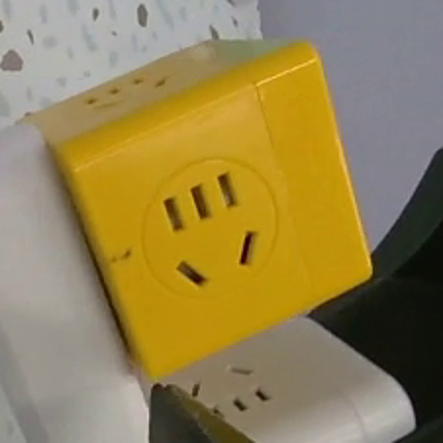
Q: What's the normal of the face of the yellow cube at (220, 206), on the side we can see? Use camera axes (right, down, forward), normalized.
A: [0.36, 0.21, -0.91]
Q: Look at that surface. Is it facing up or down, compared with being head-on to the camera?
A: Down.
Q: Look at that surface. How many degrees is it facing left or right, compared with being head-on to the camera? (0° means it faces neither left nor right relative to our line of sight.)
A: Right by 21 deg.
